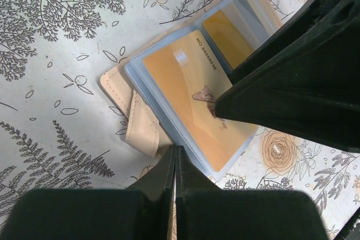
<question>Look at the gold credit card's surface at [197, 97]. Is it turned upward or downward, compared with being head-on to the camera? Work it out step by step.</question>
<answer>Normal (right, down, forward): x=0.44, y=-0.12, z=-0.89
Result: Upward</answer>
